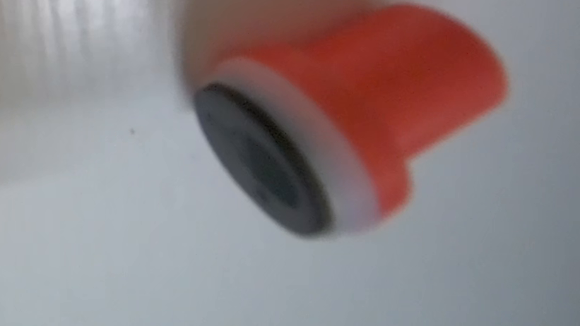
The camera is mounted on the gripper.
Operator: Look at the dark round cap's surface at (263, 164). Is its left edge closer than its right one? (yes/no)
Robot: No.
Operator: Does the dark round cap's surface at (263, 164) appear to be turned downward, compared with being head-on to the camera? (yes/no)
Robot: Yes.
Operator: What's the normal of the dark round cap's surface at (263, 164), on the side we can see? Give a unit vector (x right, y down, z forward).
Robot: x=-0.68, y=0.57, z=-0.45
